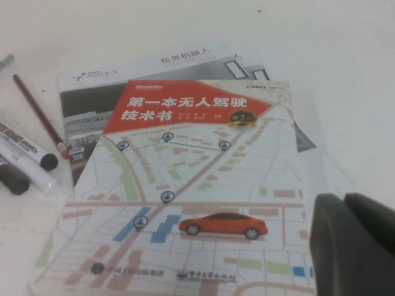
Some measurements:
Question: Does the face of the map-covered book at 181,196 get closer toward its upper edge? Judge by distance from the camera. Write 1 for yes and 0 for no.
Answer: 0

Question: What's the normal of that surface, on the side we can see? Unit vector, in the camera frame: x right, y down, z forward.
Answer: x=-0.05, y=-0.75, z=-0.65

